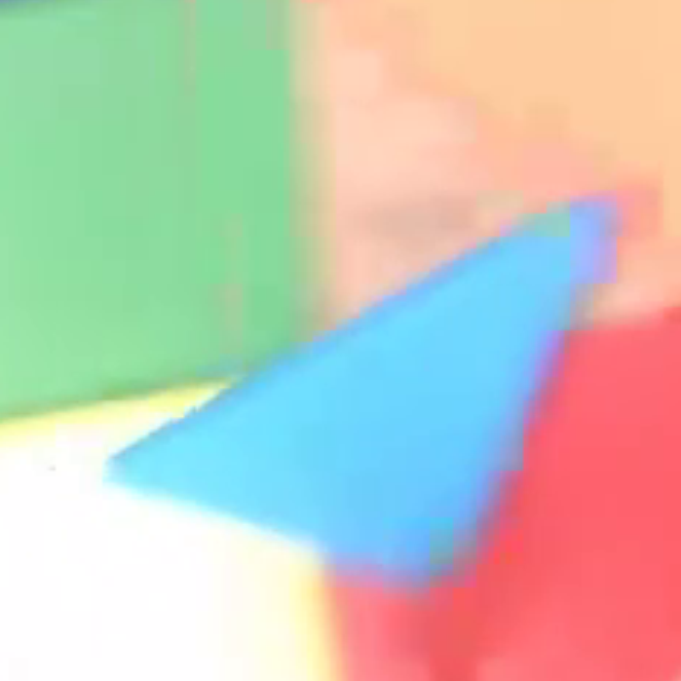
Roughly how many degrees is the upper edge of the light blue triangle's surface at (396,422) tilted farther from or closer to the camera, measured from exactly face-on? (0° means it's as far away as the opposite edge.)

15° closer

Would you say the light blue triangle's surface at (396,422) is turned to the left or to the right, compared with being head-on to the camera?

right

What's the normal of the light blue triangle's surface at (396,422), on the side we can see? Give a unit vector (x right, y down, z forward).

[0.13, 0.19, -0.97]

